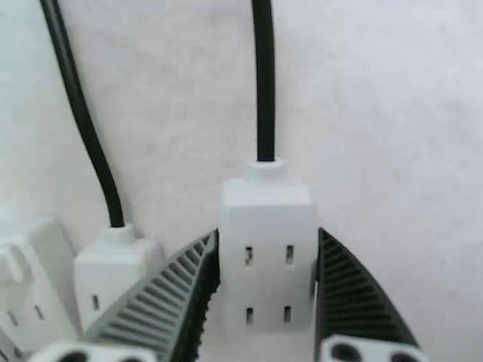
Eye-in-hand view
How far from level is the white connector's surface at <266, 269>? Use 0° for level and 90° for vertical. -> 7 degrees.
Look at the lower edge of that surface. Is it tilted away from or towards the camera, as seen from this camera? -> Away.
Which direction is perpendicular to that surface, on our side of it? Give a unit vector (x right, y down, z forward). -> x=0.05, y=0.28, z=-0.96
